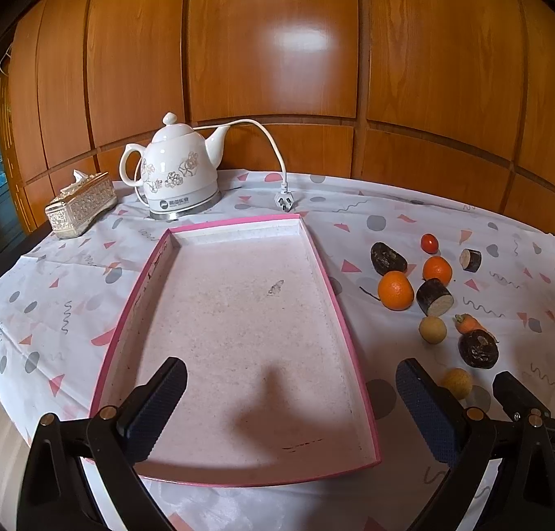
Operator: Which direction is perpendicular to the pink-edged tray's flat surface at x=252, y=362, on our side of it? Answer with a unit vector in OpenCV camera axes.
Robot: (-0.04, -0.81, -0.59)
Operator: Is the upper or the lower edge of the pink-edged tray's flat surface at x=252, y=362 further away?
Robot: Upper.
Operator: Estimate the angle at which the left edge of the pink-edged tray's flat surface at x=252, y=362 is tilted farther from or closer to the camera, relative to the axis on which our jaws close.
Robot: Farther by 1°.
